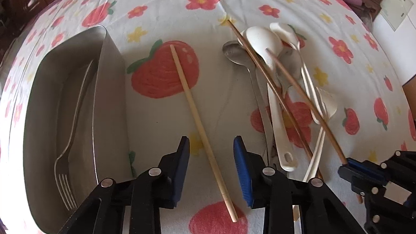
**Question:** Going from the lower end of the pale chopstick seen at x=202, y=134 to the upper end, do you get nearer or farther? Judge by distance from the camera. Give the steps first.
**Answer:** Ends: upper x=172, y=44; lower x=237, y=221
Axis, lower to upper (right, down, forward): [-0.34, -0.89, 0.29]
Result: Farther

